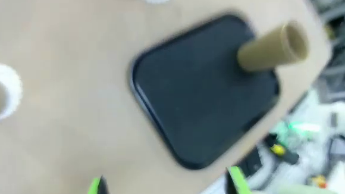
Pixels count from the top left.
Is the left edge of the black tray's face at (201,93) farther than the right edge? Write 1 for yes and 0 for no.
0

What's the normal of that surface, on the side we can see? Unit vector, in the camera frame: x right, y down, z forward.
(0.37, -0.09, -0.93)

